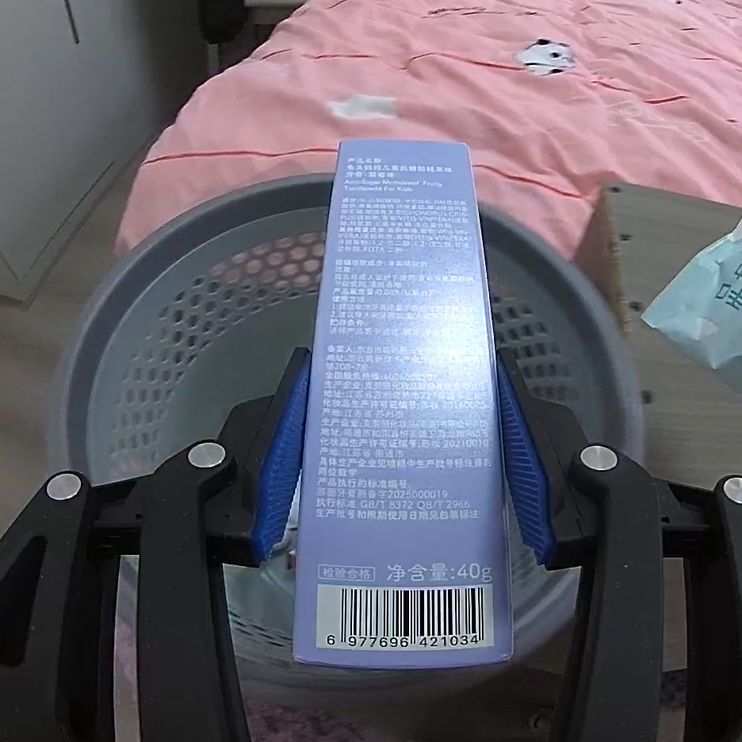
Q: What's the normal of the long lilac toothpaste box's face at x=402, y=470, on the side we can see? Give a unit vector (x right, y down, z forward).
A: (0.00, -0.46, -0.89)
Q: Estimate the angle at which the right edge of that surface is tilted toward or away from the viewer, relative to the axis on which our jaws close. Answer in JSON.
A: {"direction": "away", "degrees": 2}
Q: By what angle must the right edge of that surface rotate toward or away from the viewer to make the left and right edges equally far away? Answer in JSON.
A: {"turn": "toward", "degrees": 3}
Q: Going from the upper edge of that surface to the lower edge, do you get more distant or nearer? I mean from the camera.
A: nearer
